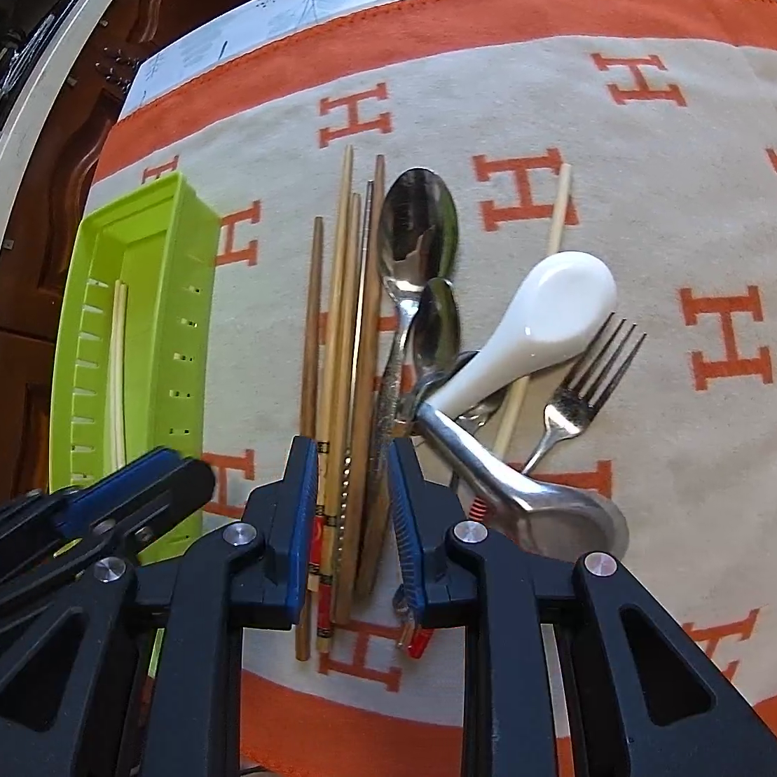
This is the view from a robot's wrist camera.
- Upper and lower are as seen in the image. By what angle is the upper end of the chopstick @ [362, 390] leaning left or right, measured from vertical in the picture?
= 4° right
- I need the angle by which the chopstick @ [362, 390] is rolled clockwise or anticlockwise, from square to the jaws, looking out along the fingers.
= 5° clockwise
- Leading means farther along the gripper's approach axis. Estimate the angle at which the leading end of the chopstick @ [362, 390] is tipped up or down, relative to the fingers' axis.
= 64° up
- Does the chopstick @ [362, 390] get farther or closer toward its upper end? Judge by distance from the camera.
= Farther
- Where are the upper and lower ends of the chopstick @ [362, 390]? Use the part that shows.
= [377, 154] and [344, 625]
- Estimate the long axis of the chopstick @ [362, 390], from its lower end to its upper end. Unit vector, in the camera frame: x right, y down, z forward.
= x=0.06, y=-0.99, z=0.11
